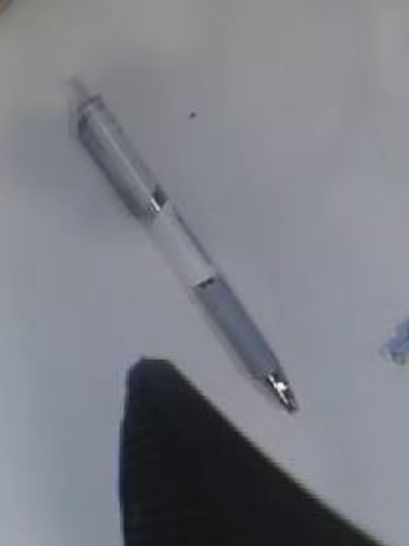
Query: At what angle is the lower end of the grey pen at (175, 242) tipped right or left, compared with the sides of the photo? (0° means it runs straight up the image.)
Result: 36° right
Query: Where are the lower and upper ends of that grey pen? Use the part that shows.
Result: (297, 410) and (64, 87)
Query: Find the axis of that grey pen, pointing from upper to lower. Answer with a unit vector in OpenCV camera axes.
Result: [0.57, 0.82, 0.01]
